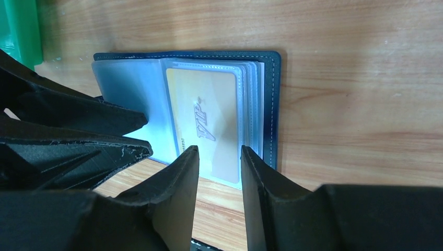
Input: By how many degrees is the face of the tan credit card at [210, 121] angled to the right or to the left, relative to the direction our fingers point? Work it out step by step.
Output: Normal (right, down, forward): [-0.46, 0.43, -0.77]
Fingers: [0.00, -0.77, 0.64]
Result: left by 29 degrees
